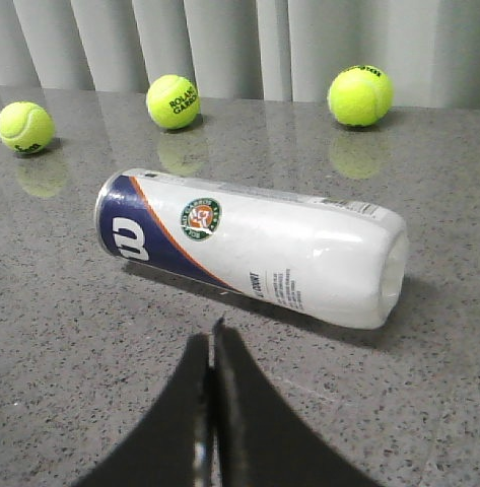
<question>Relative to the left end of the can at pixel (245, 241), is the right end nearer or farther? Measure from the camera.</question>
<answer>nearer</answer>
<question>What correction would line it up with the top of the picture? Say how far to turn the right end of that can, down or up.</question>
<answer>turn it 15 degrees up</answer>
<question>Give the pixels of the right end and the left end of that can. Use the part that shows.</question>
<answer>(401, 284) and (97, 200)</answer>
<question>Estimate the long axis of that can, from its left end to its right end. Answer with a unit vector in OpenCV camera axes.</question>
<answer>[0.85, 0.24, -0.48]</answer>
